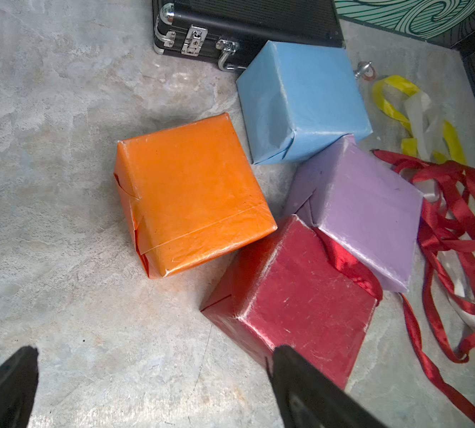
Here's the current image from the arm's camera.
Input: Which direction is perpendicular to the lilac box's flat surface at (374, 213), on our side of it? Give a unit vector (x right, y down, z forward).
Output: x=0.49, y=-0.25, z=-0.83
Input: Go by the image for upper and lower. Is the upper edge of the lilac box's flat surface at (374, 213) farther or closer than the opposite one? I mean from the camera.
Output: farther
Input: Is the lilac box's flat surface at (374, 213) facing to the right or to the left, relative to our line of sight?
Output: right
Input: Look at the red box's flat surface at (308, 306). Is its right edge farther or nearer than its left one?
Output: farther
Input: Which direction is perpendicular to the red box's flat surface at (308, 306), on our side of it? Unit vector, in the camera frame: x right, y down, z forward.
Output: x=0.50, y=-0.26, z=-0.82
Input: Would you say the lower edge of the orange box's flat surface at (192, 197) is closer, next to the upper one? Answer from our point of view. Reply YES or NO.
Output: YES
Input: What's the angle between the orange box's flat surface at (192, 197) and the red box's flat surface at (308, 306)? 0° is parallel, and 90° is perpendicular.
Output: 1 degree
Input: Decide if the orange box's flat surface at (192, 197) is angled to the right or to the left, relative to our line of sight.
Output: right
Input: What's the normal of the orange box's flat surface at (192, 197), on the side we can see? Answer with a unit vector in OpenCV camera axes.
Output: x=0.50, y=-0.24, z=-0.83
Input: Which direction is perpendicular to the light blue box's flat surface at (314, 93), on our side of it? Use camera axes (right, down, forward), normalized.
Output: x=0.49, y=-0.23, z=-0.84
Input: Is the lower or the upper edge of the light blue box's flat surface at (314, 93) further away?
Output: upper
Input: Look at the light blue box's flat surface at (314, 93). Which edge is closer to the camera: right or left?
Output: left
